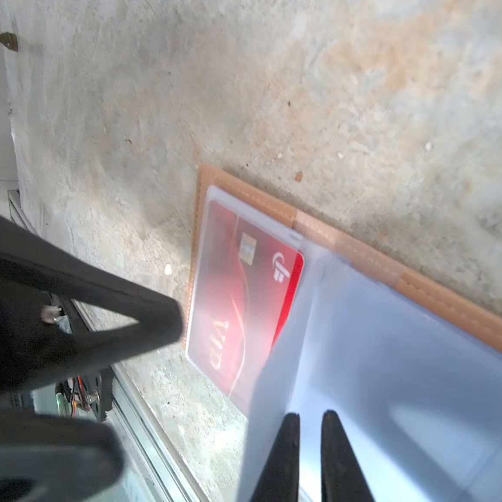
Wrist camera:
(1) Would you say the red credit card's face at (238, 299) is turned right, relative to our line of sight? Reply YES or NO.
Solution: NO
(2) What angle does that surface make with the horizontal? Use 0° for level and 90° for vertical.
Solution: 1°
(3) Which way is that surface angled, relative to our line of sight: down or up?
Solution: down
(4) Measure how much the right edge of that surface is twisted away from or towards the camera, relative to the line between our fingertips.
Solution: 40° towards
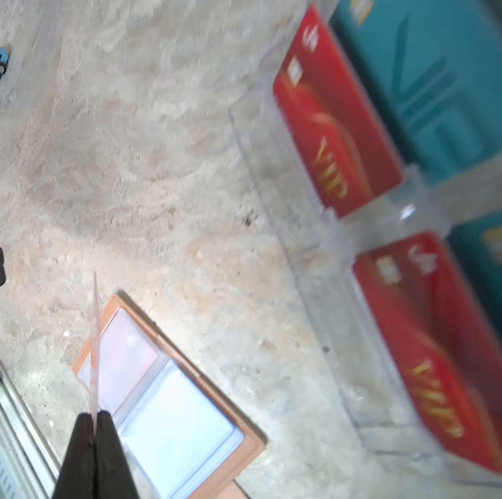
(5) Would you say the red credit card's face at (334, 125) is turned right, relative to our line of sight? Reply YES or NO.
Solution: NO
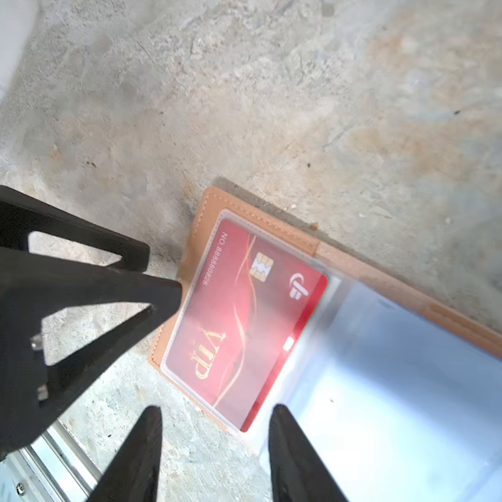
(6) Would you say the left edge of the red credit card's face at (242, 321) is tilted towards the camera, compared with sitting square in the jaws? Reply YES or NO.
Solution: NO
